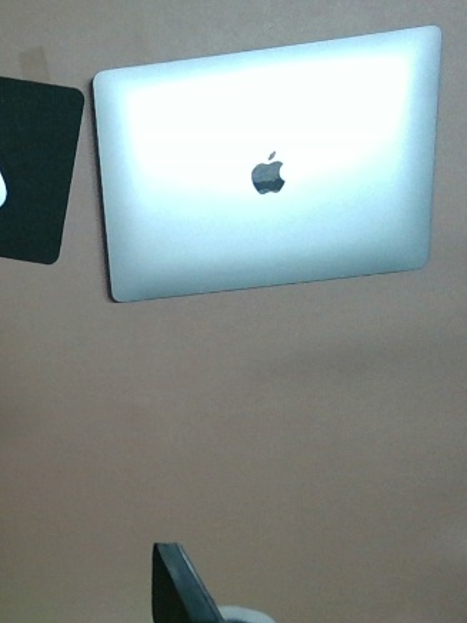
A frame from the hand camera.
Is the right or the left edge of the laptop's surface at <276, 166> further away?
the right edge

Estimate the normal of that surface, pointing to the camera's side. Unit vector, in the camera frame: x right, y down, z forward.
[0.31, 0.19, -0.93]

